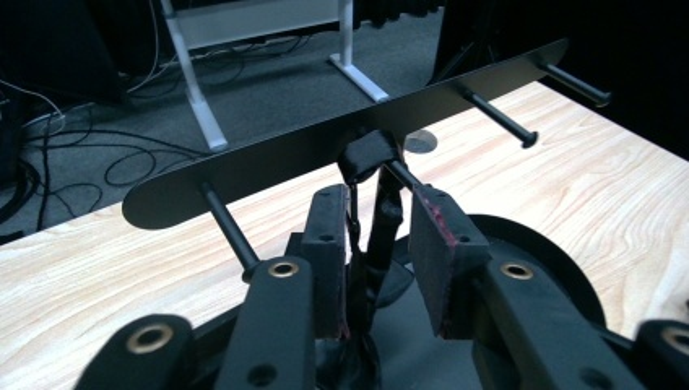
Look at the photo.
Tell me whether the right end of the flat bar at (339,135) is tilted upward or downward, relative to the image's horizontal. up
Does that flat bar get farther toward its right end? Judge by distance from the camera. yes
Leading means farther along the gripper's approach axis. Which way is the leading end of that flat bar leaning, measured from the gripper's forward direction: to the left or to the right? right
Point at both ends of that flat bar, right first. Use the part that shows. (568,54) and (122,213)
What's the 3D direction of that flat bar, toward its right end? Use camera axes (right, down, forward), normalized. (0.83, -0.37, 0.42)
